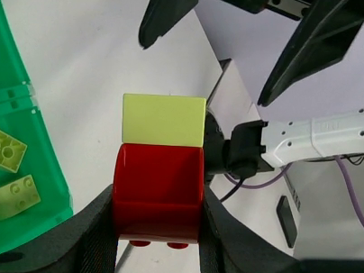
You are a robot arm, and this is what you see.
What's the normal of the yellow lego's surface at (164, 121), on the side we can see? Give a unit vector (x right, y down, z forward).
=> [-0.02, 0.01, -1.00]
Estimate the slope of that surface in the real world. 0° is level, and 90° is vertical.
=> 57 deg.
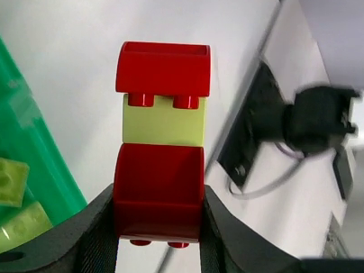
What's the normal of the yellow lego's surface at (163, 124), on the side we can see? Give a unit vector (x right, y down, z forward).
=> [0.08, 0.20, -0.98]
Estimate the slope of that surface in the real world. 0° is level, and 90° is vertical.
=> 46 deg.
